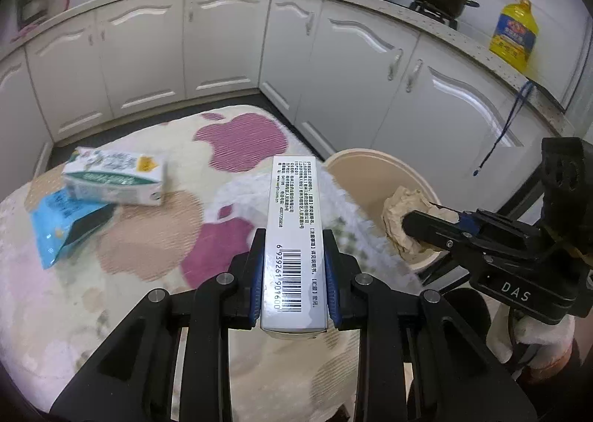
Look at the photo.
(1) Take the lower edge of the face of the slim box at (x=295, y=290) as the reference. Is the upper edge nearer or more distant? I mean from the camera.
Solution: more distant
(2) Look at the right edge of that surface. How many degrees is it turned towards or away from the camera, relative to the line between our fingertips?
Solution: away from the camera by 1°
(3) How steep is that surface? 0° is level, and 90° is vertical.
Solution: 9°
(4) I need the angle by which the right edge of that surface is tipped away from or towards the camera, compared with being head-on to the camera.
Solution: away from the camera by 3°
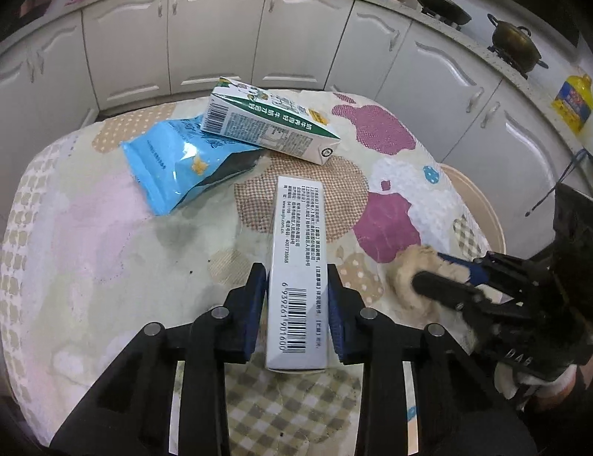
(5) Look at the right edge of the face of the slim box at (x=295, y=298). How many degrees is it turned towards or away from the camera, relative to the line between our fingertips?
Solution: away from the camera by 8°
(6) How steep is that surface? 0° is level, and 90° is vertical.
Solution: 3°
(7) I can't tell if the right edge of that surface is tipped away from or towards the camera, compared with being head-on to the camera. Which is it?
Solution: away from the camera
